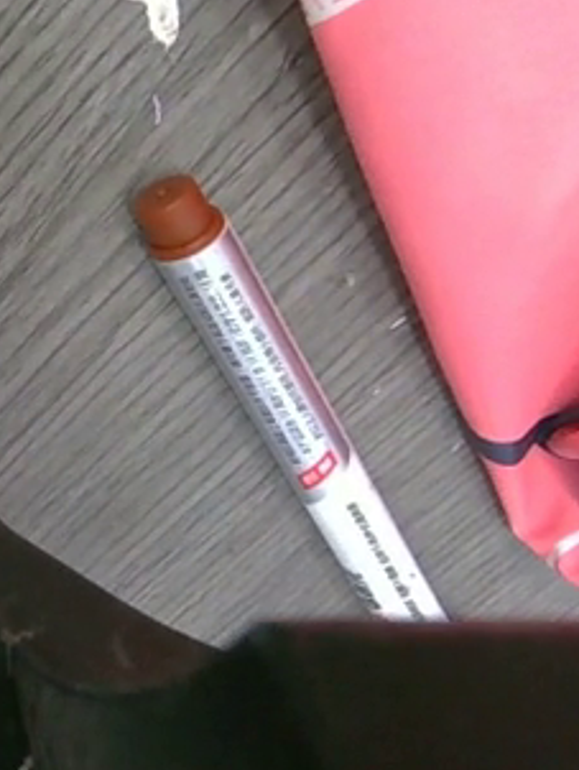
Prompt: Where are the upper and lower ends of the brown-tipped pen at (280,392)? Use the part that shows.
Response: (158,177) and (416,631)

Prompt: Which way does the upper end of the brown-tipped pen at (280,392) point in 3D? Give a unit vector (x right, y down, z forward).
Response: (-0.36, -0.71, -0.60)

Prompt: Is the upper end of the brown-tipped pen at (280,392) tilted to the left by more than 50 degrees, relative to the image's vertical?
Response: no

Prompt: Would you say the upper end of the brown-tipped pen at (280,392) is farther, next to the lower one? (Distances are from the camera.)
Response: no

